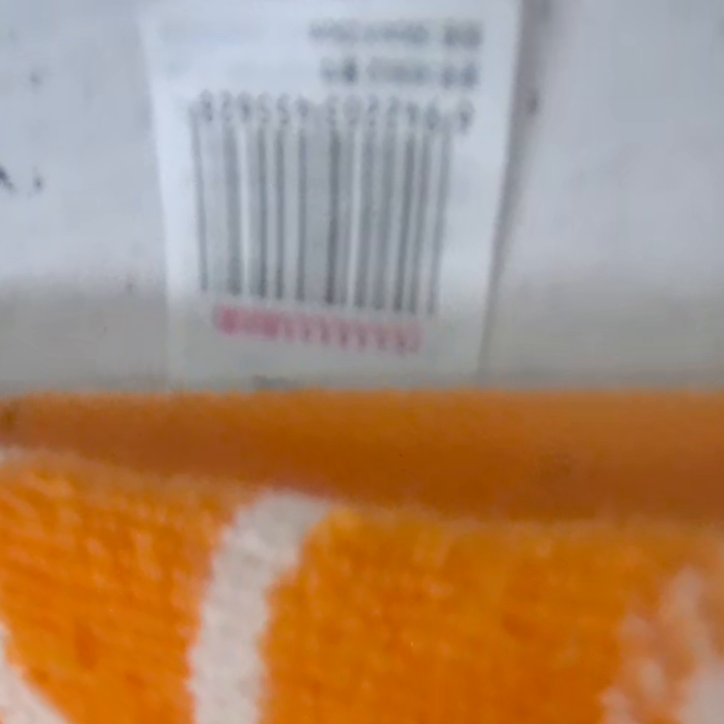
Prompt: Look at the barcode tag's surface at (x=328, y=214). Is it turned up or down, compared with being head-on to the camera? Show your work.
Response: Normal (right, down, forward): (-0.43, -0.23, -0.87)
Result: Up.

